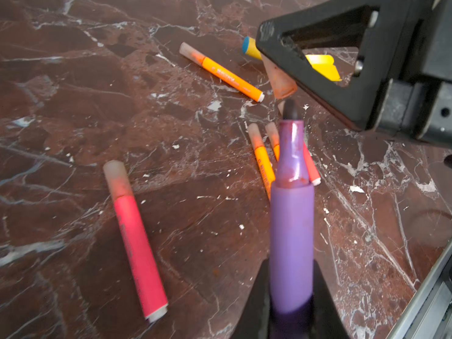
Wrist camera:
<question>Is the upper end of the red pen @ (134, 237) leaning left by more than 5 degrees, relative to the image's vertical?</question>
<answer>yes</answer>
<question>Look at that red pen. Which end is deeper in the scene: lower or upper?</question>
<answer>the upper end</answer>
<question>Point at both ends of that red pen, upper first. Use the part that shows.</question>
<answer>(113, 160) and (157, 319)</answer>
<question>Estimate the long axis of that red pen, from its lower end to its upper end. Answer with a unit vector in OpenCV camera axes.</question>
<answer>x=-0.38, y=-0.86, z=0.34</answer>
